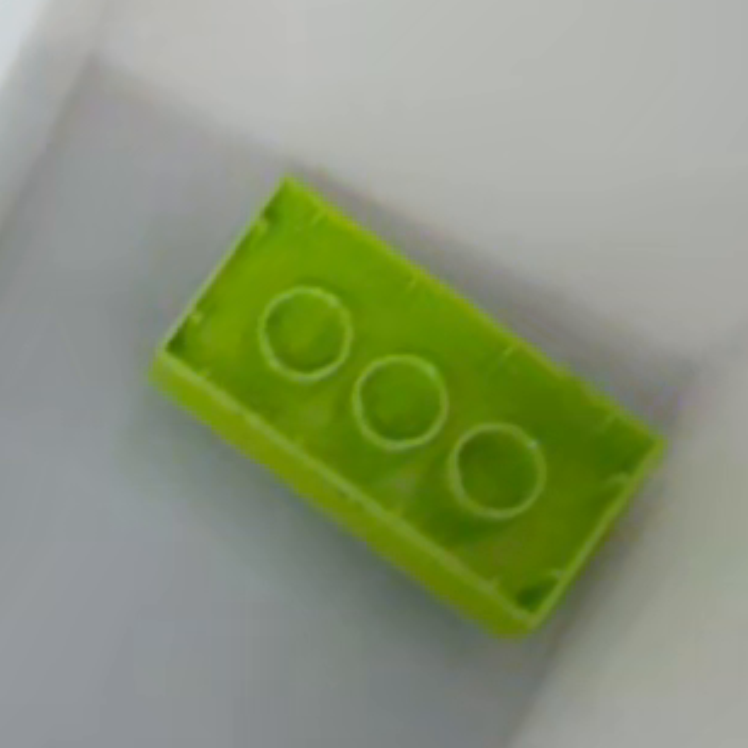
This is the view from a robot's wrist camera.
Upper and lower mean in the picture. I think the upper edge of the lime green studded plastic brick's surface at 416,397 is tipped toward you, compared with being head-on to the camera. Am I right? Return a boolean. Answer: false
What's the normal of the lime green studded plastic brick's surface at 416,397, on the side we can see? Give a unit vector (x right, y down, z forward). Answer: [0.25, -0.28, -0.93]
